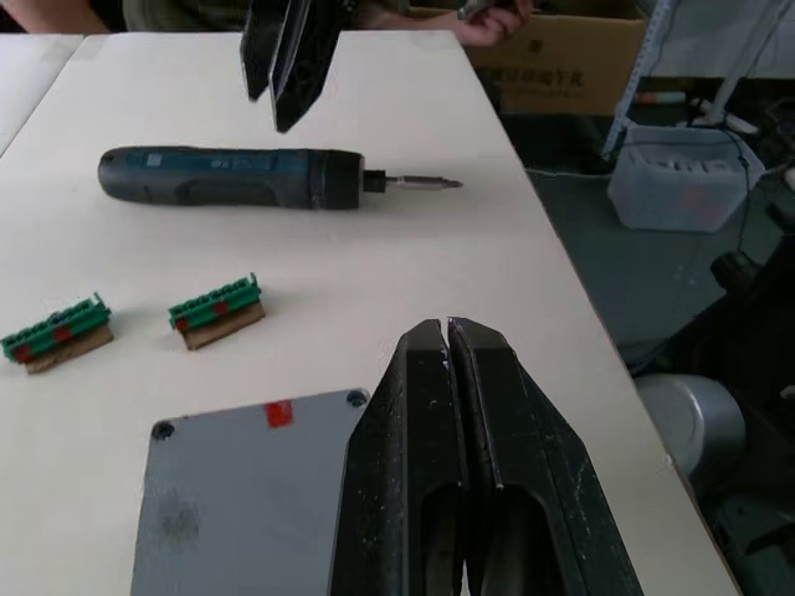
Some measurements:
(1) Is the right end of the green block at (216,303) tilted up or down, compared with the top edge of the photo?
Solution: up
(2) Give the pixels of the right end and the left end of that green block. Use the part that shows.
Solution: (259,284) and (170,324)
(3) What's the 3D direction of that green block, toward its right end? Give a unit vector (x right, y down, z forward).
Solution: (0.84, -0.42, 0.35)
